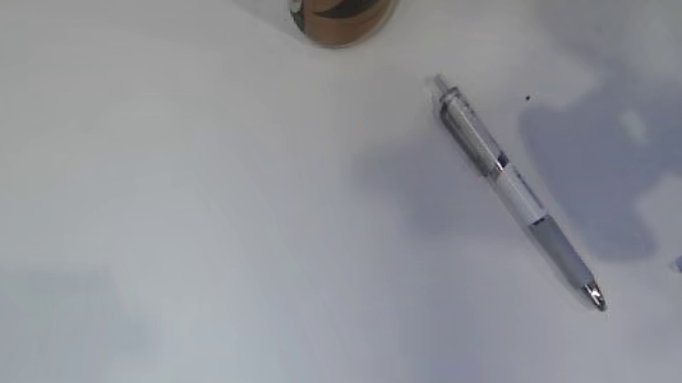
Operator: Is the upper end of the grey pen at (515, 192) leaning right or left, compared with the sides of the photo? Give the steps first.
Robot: Ends: upper (430, 81); lower (605, 309)
Result: left
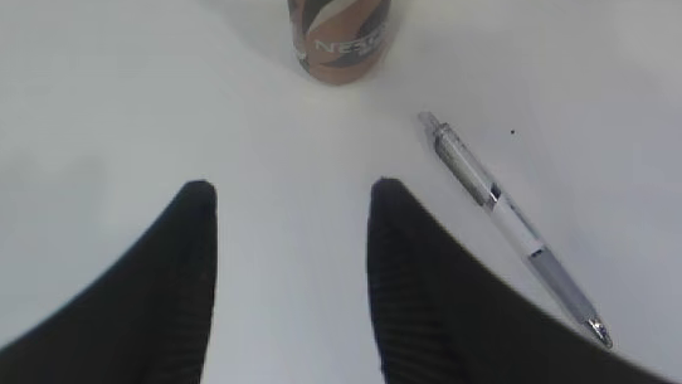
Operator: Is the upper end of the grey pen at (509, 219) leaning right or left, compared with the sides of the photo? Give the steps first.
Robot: Ends: upper (421, 113); lower (613, 346)
Result: left
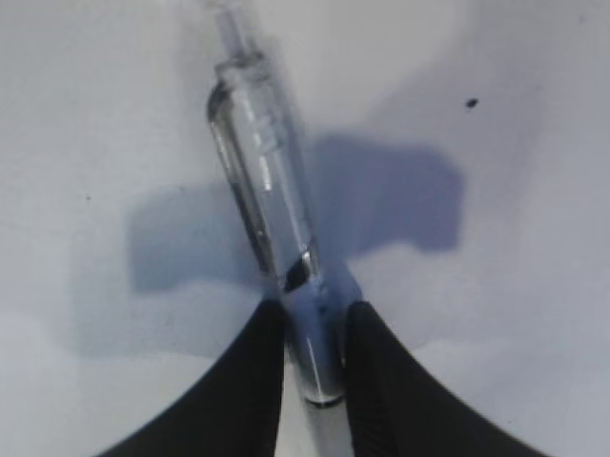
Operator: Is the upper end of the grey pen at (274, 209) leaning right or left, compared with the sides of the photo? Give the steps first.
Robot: Ends: upper (215, 8); lower (331, 404)
Result: left
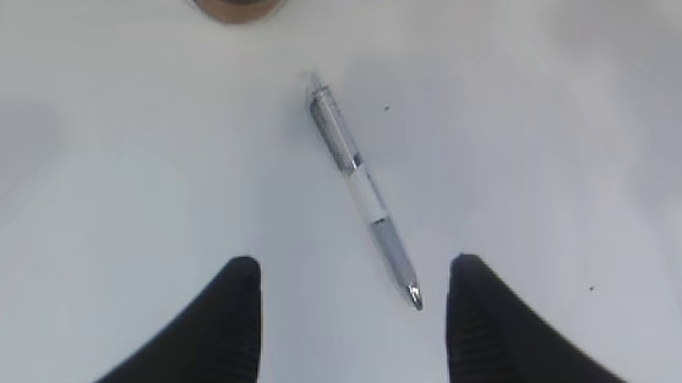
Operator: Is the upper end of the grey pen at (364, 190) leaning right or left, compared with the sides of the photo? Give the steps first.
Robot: Ends: upper (309, 78); lower (421, 309)
Result: left
